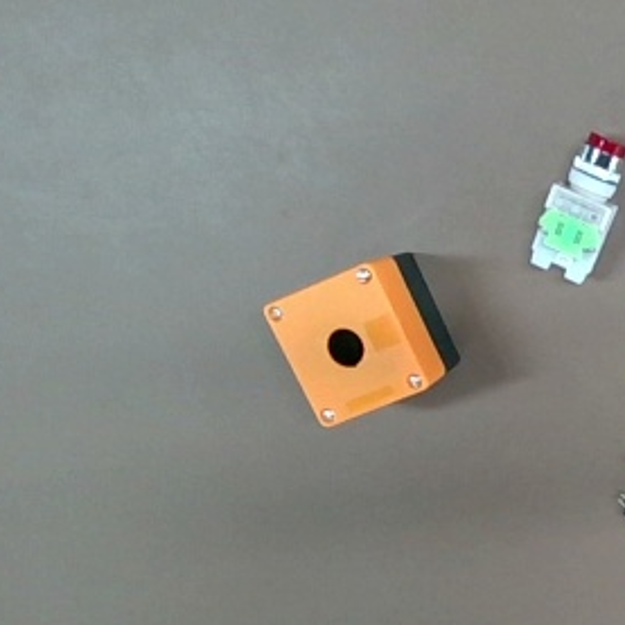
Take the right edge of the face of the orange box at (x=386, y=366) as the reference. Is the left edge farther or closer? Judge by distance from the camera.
Farther
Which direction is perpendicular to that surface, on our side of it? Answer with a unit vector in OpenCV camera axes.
x=-0.42, y=0.18, z=-0.89
